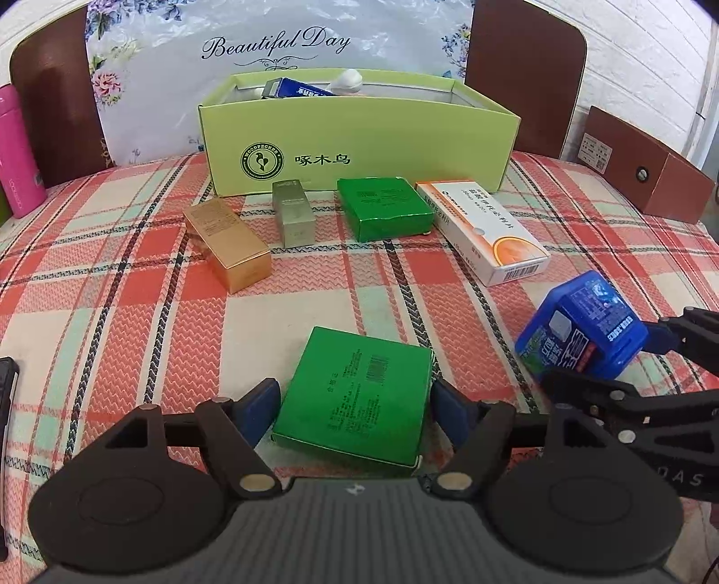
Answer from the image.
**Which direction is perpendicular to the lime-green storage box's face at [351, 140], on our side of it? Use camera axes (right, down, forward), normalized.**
(0.15, 0.74, -0.65)

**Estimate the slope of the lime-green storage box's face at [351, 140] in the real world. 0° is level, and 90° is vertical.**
89°.

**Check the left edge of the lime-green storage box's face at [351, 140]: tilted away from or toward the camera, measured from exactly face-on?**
Toward.

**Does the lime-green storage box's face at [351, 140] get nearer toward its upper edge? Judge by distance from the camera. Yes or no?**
Yes.

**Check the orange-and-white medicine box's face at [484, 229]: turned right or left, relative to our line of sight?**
Right.

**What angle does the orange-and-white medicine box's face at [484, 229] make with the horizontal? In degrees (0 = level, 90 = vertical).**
1°.

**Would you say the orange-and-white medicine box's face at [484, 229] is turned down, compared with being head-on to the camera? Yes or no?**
No.

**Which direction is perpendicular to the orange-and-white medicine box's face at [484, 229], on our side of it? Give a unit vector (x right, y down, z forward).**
(0.09, -0.68, -0.73)

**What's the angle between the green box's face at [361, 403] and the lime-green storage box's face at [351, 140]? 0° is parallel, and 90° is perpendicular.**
89°.

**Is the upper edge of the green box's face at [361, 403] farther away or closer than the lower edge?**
Farther away.

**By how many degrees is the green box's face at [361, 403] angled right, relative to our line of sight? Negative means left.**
2

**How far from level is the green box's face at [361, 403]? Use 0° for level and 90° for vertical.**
3°.

